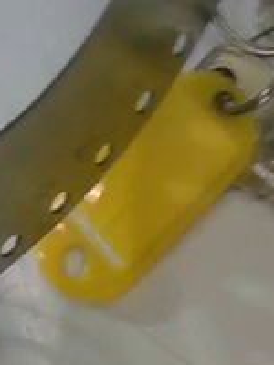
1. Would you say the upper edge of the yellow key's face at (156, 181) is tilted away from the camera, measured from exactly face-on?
Yes
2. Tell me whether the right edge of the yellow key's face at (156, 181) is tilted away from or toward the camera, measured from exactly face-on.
Toward
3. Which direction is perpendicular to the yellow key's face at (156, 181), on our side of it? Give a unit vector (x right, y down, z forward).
[-0.32, -0.22, -0.92]
